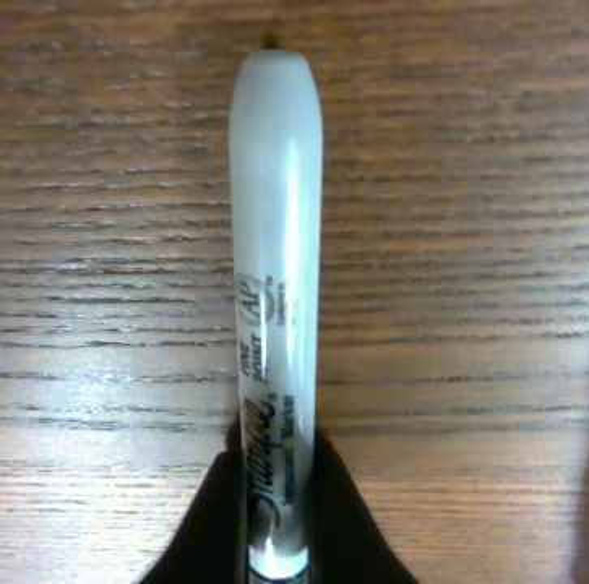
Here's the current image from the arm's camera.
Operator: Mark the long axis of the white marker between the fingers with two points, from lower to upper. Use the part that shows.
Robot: (279,581) and (274,51)
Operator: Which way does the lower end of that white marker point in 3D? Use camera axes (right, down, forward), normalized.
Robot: x=-0.01, y=0.91, z=0.42
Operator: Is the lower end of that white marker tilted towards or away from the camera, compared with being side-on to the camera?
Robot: Away.
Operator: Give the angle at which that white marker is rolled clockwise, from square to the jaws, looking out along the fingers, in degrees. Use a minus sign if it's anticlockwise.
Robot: -1
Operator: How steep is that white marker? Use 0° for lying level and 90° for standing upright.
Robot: 6 degrees.
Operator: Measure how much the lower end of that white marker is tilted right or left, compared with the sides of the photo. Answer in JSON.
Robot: {"direction": "none", "degrees": 0}
